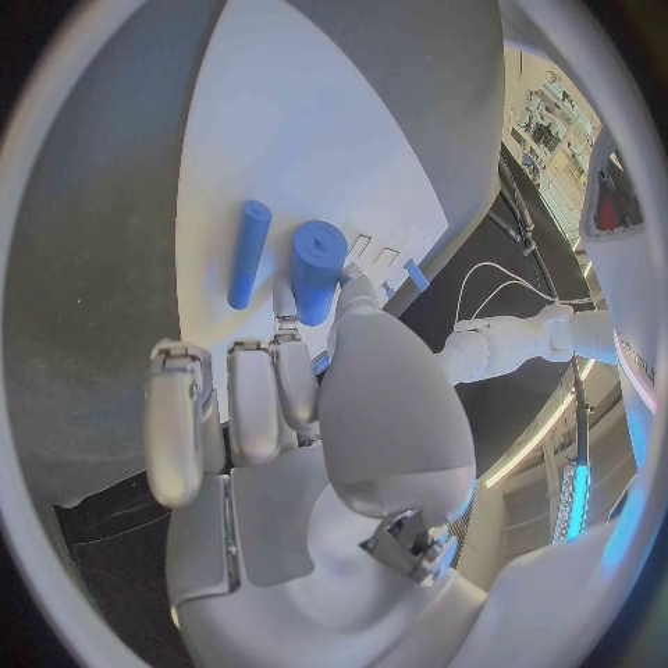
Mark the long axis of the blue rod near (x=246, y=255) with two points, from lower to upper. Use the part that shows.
(x=237, y=309) and (x=258, y=202)

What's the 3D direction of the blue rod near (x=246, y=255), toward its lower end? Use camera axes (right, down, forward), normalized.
[-0.48, 0.58, 0.66]

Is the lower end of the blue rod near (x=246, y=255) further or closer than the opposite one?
further

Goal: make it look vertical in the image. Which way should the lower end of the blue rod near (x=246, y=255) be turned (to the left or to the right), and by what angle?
turn it to the right by 11°

